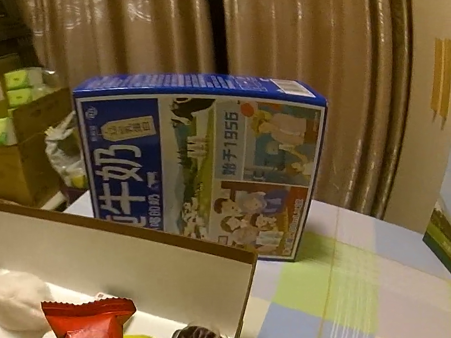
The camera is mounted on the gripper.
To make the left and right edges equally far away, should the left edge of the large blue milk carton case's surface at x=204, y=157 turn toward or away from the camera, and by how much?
turn it away from the camera by 2°
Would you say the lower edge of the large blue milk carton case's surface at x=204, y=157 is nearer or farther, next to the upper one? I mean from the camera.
farther
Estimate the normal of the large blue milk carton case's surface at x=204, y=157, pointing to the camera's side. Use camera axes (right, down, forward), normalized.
[0.08, 0.43, -0.90]
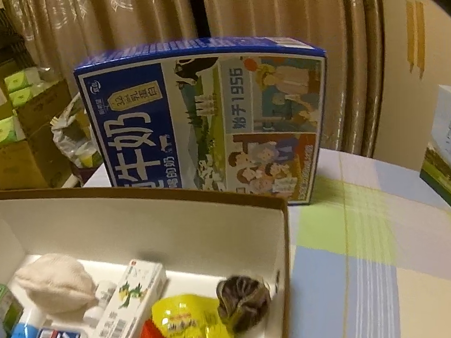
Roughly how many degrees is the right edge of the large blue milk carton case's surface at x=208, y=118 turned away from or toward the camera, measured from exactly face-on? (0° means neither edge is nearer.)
away by 8°
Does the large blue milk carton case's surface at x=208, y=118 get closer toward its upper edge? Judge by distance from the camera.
yes
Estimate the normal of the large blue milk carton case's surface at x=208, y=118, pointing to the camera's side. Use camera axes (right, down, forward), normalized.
[0.15, 0.52, -0.84]
